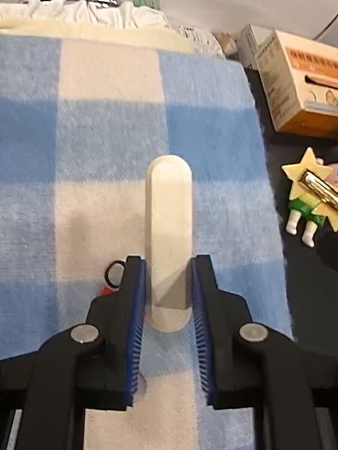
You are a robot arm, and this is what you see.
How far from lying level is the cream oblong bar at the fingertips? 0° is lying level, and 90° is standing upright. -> 22°.
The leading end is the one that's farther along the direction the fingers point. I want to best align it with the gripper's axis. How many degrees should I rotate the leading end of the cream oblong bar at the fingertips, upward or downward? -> Turn it down by 75°.
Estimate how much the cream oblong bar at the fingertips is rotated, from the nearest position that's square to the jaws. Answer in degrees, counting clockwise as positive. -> -1
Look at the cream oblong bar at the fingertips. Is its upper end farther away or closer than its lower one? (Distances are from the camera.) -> Closer.
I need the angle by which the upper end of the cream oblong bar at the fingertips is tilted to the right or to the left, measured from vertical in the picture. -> Left by 1°.
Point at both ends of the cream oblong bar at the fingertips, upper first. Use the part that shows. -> [167, 155] and [170, 332]
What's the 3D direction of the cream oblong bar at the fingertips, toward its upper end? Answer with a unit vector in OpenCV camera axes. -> x=-0.01, y=-0.99, z=-0.15
